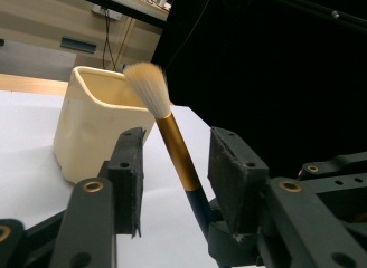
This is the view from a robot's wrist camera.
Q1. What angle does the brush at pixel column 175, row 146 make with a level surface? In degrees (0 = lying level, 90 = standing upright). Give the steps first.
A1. Ends: upper column 140, row 61; lower column 212, row 235
Axis, lower to upper (right, down, forward): (-0.30, -0.80, -0.51)
Up: (0.44, -0.79, -0.42)
Result: 46 deg

